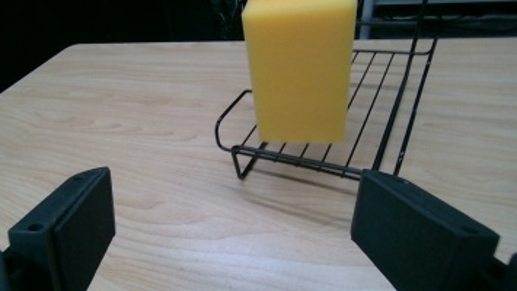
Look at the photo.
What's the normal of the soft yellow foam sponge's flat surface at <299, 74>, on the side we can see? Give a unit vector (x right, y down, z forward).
(-0.18, 0.63, -0.76)
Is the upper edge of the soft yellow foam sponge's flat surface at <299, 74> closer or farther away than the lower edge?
Closer.
